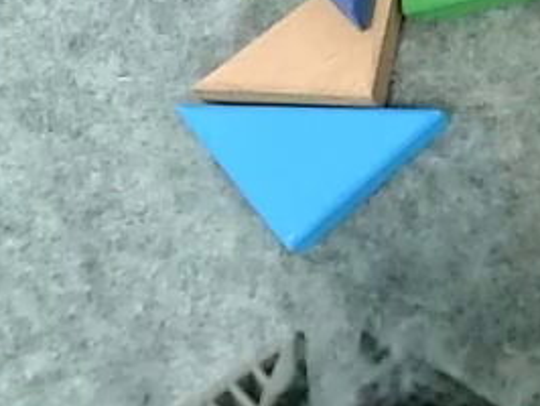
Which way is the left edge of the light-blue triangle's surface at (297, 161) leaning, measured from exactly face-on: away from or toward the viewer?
away
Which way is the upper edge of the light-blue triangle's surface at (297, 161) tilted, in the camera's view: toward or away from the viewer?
away
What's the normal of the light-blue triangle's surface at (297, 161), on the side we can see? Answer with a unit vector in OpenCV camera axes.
[-0.37, -0.21, -0.91]
